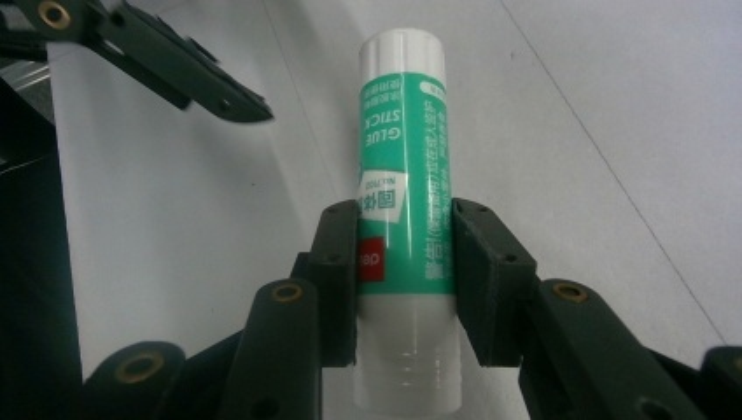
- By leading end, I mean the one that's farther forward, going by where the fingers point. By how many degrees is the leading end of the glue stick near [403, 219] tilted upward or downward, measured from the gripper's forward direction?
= Up by 60°
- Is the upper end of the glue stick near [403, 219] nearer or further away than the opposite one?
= Further away
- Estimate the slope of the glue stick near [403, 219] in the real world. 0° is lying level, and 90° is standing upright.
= 4°
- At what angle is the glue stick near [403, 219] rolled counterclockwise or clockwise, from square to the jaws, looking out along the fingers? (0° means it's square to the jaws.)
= 0°
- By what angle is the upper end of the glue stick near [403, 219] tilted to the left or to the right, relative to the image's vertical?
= Left by 1°
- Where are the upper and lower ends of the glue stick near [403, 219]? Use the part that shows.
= [401, 29] and [405, 414]
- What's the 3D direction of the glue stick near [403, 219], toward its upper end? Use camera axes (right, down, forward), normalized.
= x=0.01, y=-0.98, z=0.21
